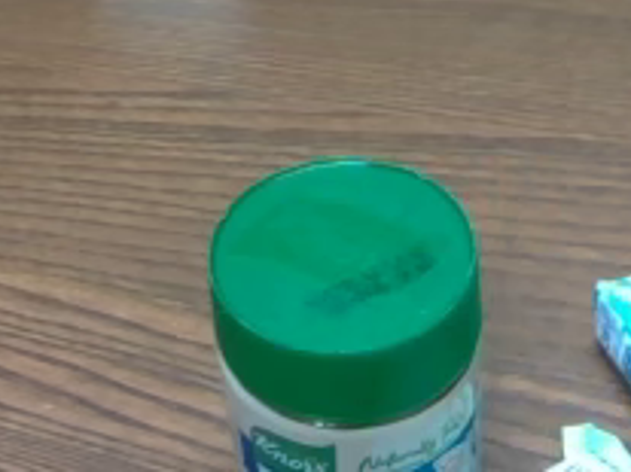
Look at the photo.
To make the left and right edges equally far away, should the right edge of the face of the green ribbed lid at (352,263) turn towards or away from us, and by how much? turn it 5° away from us
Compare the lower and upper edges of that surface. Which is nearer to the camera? lower
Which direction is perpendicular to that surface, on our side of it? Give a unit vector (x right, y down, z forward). x=-0.08, y=-0.70, z=-0.71
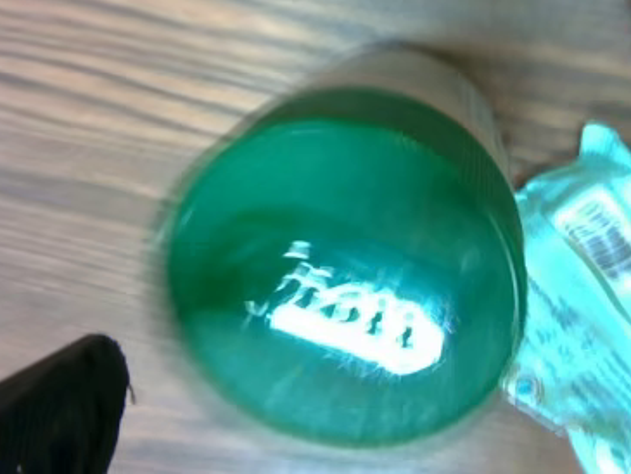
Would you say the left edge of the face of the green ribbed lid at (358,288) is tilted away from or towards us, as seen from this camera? away
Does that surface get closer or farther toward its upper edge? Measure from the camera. closer
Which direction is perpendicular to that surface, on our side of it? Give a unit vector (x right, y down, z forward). x=-0.24, y=0.44, z=-0.87
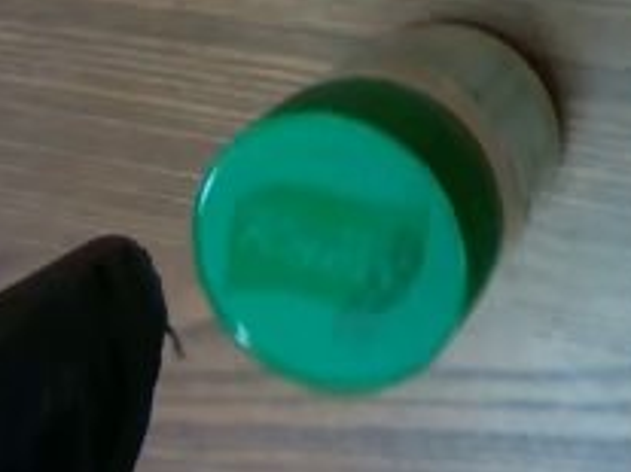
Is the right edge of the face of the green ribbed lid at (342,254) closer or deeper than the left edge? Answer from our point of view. closer
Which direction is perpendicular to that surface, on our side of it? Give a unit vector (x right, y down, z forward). x=-0.43, y=0.39, z=-0.82
